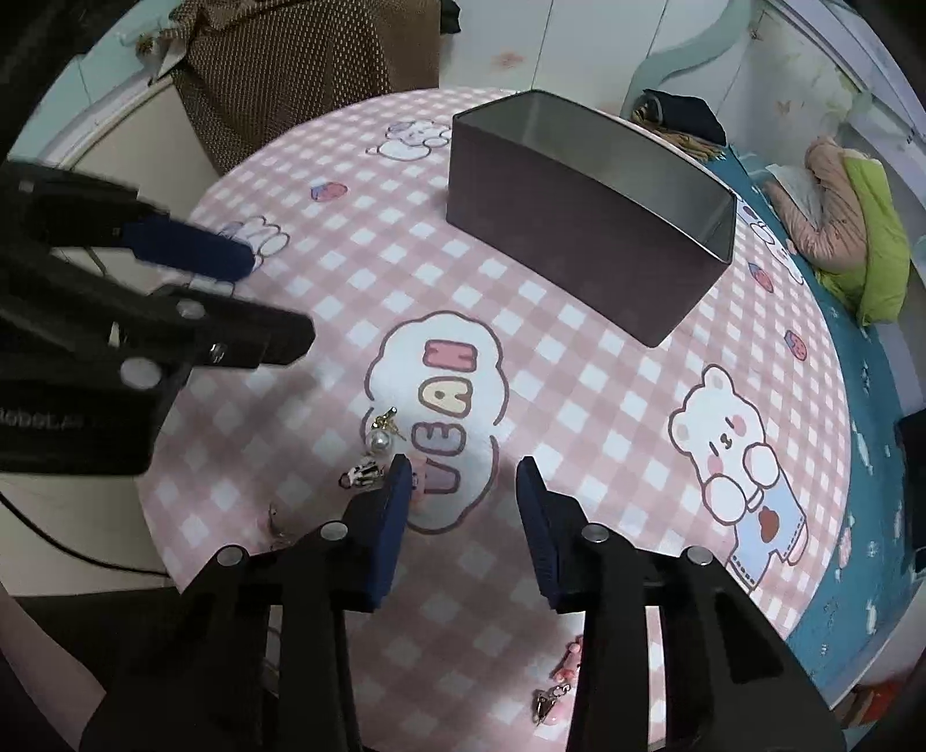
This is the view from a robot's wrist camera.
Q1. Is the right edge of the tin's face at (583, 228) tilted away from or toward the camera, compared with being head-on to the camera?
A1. toward

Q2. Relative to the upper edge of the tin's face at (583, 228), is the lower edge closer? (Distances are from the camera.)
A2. no

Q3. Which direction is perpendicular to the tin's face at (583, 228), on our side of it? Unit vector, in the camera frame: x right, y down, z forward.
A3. x=-0.59, y=0.70, z=-0.40

